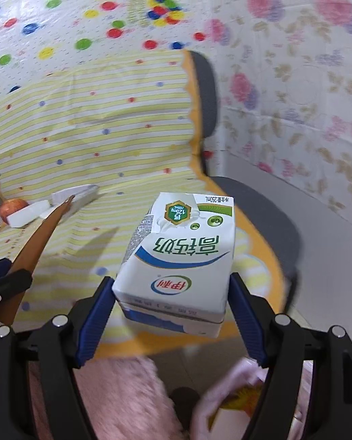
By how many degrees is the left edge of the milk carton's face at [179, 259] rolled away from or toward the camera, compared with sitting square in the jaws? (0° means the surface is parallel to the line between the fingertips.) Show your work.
Normal (right, down, forward): [-0.11, -0.78, -0.62]
Line between the fingertips: [1.00, 0.00, 0.03]
Result: 7 degrees away

